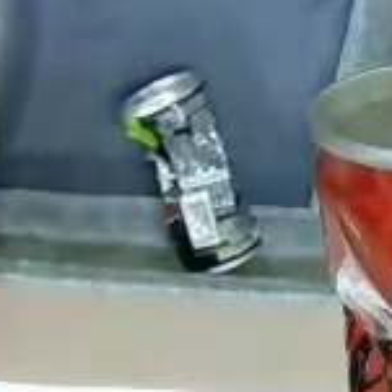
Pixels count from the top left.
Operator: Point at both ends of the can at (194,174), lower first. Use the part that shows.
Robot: (228,271) and (161,77)
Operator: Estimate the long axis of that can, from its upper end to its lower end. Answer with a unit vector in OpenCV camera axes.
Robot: (0.32, 0.91, 0.27)
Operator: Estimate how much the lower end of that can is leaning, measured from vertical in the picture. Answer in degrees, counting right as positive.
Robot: 19
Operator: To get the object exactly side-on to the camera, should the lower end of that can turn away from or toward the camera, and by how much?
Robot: Turn it 15° toward the camera
